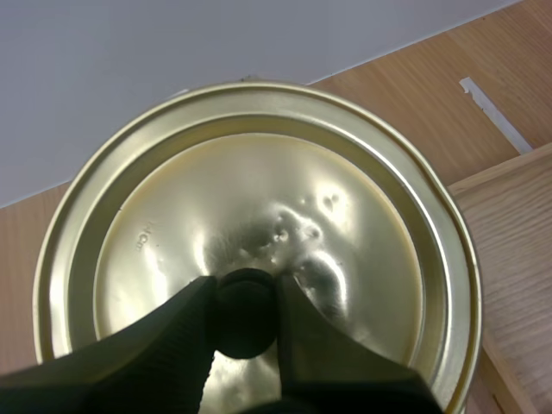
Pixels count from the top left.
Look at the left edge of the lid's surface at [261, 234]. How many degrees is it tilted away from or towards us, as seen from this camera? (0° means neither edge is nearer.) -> Away from us by 6 deg.
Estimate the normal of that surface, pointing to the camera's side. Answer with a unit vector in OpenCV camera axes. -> [-0.06, -0.05, -1.00]
